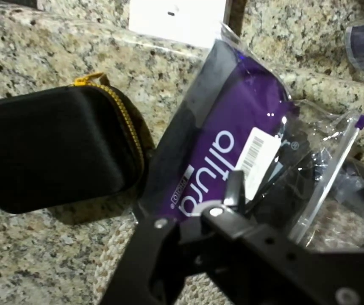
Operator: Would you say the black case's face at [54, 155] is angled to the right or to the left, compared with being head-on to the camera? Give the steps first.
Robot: Normal (right, down, forward): (-0.25, 0.31, -0.92)
Result: To the left.
